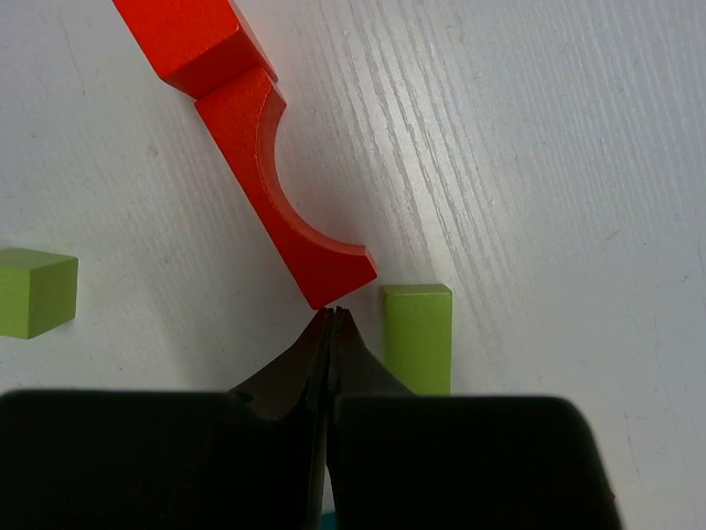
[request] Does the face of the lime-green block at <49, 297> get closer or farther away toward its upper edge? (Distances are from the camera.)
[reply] closer
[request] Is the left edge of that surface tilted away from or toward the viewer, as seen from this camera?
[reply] toward the viewer
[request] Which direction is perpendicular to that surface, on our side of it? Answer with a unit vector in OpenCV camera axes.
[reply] [0.99, 0.14, -0.01]
